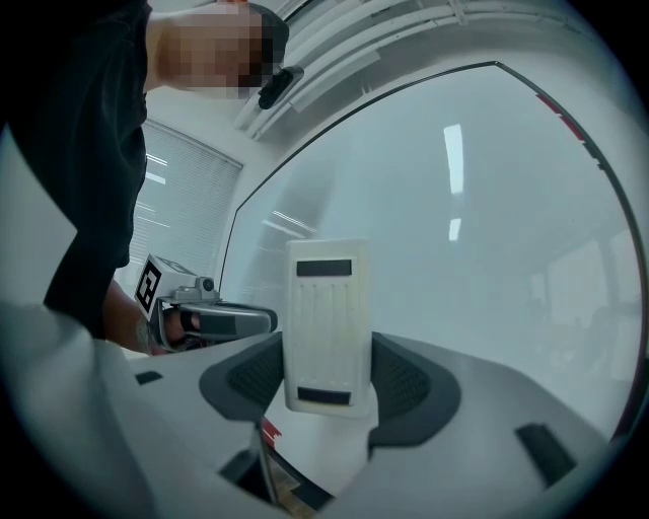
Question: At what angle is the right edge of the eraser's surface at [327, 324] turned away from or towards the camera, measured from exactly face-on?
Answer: towards by 4°

